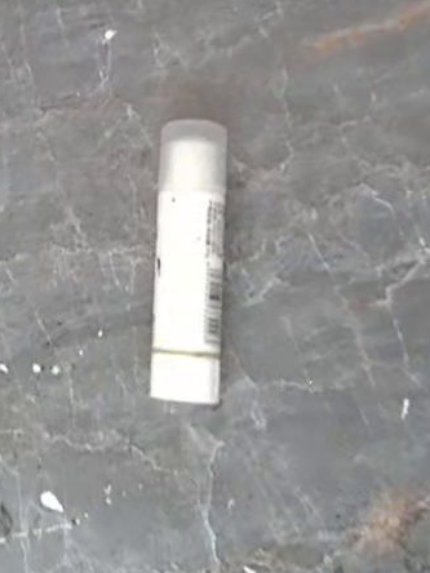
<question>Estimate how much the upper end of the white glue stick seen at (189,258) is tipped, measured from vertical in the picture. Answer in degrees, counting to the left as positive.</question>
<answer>-2</answer>
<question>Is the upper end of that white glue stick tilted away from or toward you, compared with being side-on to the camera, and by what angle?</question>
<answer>3 degrees away</answer>
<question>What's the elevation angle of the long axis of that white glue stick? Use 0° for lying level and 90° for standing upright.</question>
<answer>3 degrees</answer>
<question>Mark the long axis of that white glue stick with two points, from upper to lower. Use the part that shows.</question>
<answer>(194,119) and (183,403)</answer>
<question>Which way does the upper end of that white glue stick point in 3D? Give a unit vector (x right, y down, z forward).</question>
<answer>(0.05, -1.00, 0.02)</answer>
